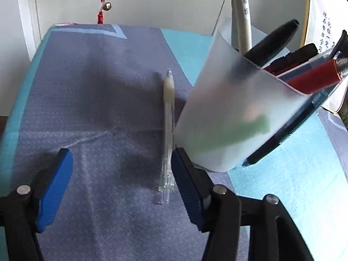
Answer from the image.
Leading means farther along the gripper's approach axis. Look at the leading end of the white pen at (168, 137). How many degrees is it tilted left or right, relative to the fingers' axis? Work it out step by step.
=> Ends: upper (168, 70); lower (164, 203)
Axis, lower to upper (right, down, forward): [0.00, -0.85, 0.53]
Fingers: [-0.25, -0.39, 0.88]
Result: Right by 10°.
